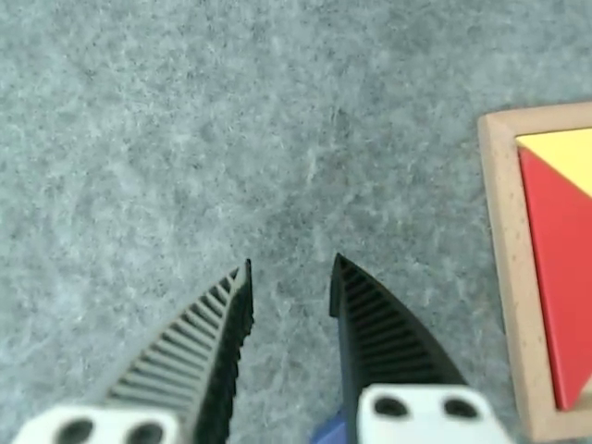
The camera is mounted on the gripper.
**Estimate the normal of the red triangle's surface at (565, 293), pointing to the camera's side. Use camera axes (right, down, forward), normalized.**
(-0.07, 0.01, -1.00)

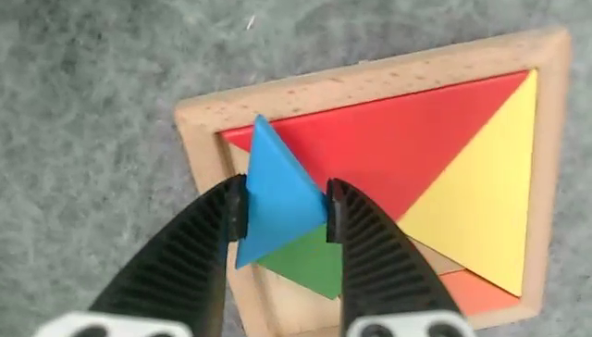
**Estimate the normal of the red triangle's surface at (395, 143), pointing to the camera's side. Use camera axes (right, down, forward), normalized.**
(0.16, 0.49, -0.85)

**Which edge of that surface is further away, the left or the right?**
The right edge

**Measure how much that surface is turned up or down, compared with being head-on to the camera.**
Down by 28 degrees

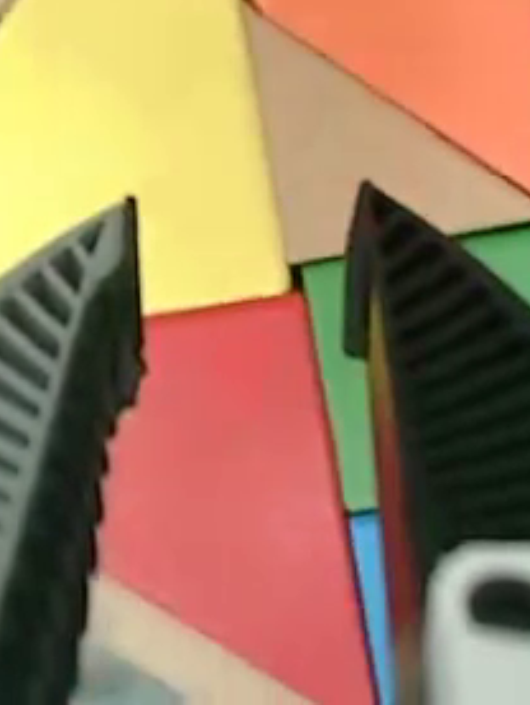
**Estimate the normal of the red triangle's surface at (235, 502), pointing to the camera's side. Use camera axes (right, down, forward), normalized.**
(0.01, 0.48, -0.88)

